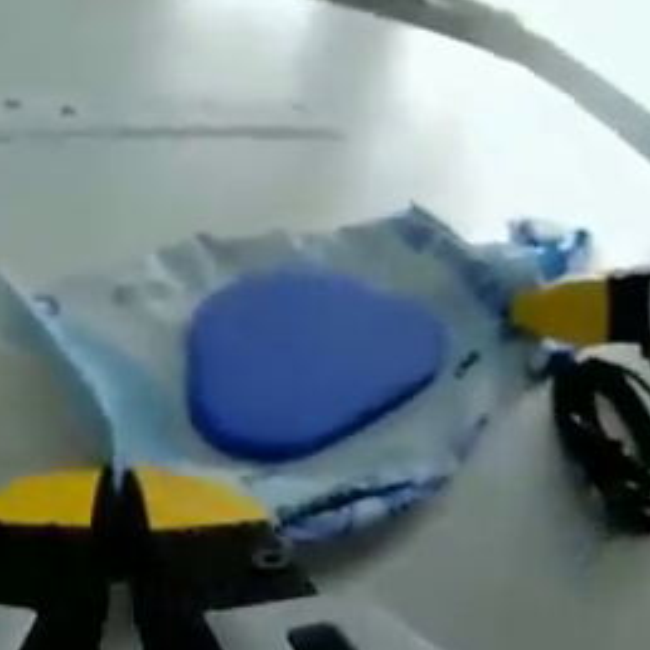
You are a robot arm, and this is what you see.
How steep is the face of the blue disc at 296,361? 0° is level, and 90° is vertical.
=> 5 deg
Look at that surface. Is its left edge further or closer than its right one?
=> closer
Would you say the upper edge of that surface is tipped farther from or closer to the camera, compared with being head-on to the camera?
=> farther
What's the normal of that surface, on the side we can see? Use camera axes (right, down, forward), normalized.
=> (0.41, -0.61, -0.68)
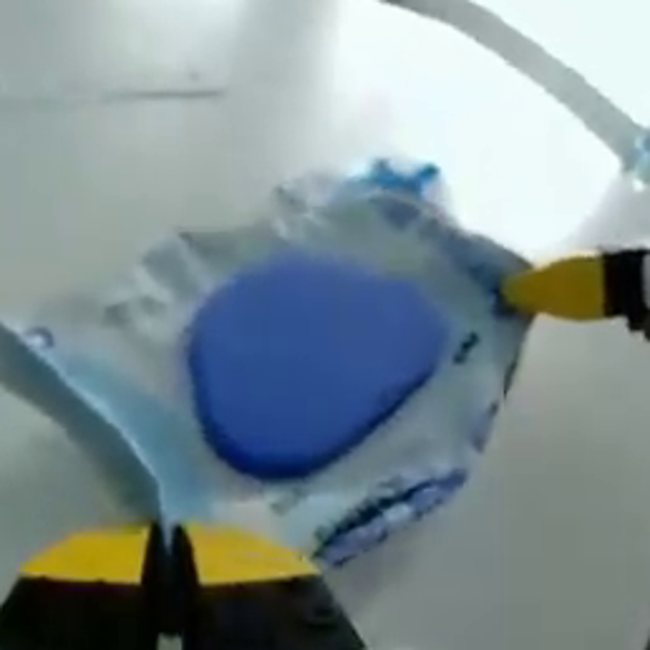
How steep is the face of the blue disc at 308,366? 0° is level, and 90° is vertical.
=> 9 deg
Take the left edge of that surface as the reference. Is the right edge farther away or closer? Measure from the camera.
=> farther away
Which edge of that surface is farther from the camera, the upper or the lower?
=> upper
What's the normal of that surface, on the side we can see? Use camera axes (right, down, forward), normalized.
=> (0.35, -0.58, -0.74)
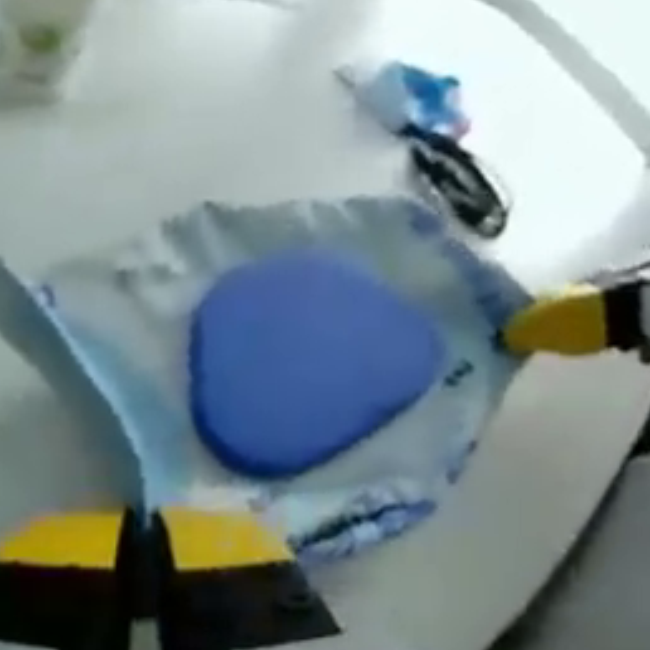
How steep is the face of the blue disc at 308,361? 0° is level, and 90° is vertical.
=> 1 deg
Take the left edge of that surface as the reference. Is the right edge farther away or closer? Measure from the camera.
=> farther away
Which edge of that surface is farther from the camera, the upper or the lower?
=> upper
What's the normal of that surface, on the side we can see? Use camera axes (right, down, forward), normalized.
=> (0.50, -0.53, -0.68)
